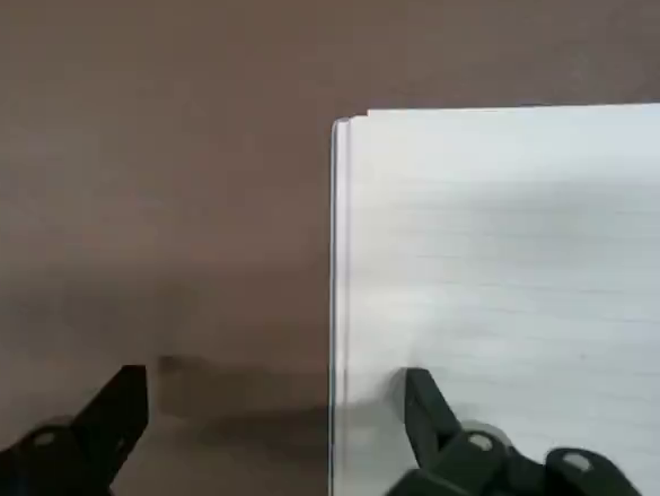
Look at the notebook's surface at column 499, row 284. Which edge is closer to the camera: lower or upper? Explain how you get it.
Normal (right, down, forward): x=-0.06, y=0.08, z=-0.99
Result: The upper edge

